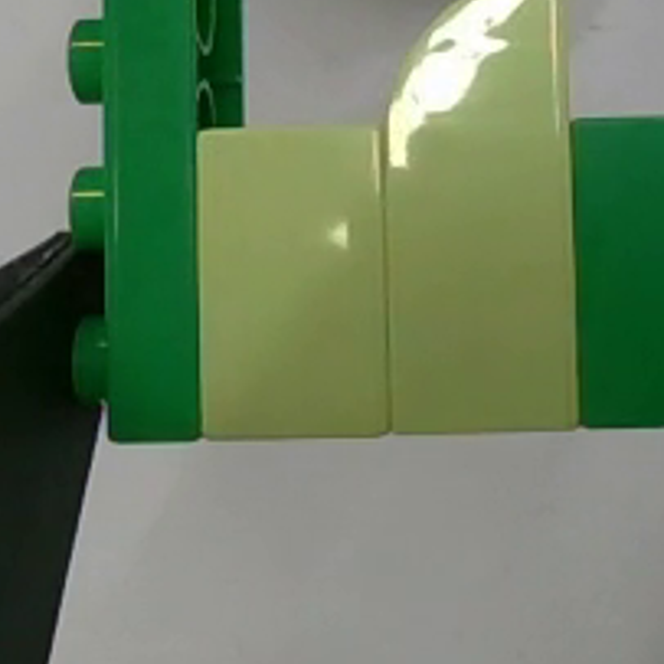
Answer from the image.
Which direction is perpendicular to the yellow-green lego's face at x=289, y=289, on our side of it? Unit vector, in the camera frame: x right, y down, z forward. (-0.15, 0.02, -0.99)
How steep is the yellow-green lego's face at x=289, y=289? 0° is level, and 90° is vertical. 28°.
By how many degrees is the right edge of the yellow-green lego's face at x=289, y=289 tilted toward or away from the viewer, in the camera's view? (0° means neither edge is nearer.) 10° toward.
